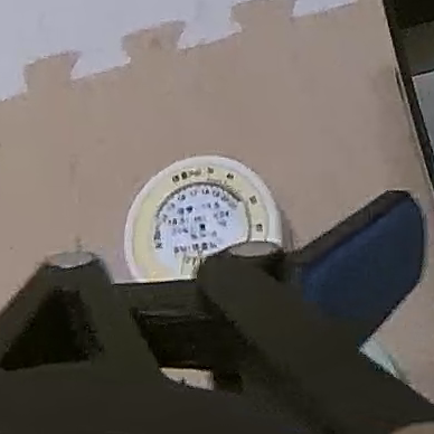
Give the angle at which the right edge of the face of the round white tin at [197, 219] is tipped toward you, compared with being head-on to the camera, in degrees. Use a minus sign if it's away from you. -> 21
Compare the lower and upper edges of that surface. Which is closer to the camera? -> lower
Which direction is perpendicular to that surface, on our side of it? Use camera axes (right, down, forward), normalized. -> x=-0.31, y=-0.44, z=-0.84
